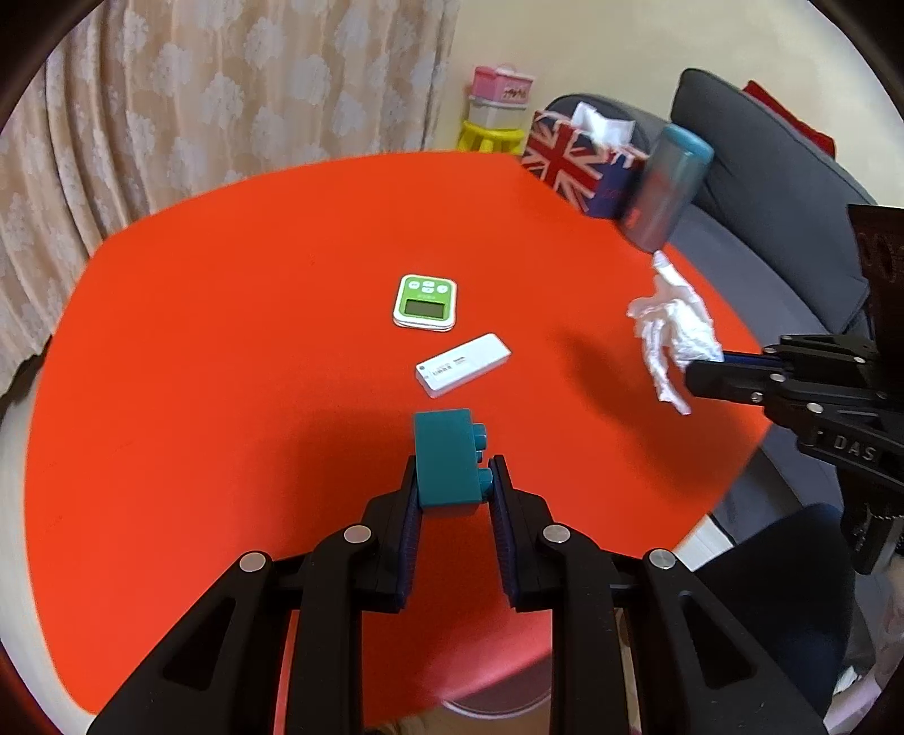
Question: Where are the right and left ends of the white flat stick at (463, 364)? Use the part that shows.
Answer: (506, 342) and (420, 387)

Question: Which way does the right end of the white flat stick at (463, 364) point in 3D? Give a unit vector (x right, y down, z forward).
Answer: (0.80, -0.42, 0.43)

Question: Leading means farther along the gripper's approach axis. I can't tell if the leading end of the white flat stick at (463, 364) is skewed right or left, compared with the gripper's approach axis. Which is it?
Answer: Right

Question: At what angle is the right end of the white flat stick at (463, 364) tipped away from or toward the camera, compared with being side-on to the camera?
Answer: Away by 28 deg

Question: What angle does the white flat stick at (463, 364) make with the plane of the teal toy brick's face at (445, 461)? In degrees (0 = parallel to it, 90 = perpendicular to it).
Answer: 7 deg

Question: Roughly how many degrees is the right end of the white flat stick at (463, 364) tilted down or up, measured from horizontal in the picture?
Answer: Up by 28 deg

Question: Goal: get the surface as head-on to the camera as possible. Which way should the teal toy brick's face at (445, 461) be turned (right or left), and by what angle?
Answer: Turn it right by 2 deg

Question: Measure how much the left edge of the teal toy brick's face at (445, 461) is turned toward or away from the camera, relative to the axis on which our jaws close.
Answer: Away by 1 deg

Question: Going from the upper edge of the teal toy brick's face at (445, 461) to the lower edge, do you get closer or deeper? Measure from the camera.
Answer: Closer

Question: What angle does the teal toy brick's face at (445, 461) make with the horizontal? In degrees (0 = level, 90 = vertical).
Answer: 9 deg

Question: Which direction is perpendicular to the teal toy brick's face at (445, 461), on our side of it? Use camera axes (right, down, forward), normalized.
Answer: (-0.01, -0.57, -0.82)

